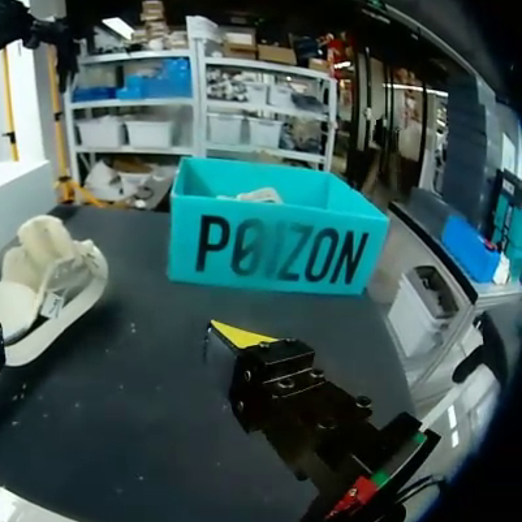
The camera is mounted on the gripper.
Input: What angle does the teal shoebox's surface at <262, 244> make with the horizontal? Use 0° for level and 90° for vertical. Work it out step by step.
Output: Normal (right, down, forward): [0.15, 0.53, -0.83]
Up: [0.20, -0.84, -0.51]
Result: 90°
